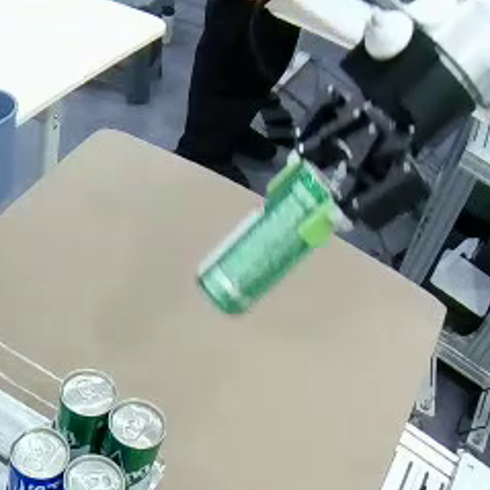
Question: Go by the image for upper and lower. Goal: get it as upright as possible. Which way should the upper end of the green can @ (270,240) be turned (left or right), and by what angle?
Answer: turn it 22° left

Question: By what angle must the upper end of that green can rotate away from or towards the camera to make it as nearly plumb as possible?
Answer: turn it 23° towards the camera

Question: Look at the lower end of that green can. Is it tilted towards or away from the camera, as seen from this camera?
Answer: away

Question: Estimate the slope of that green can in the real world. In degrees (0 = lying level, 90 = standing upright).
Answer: 59°

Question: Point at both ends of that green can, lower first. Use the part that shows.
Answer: (213,302) and (326,178)

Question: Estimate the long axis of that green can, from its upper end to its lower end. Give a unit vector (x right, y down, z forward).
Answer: x=-0.65, y=0.71, z=0.27

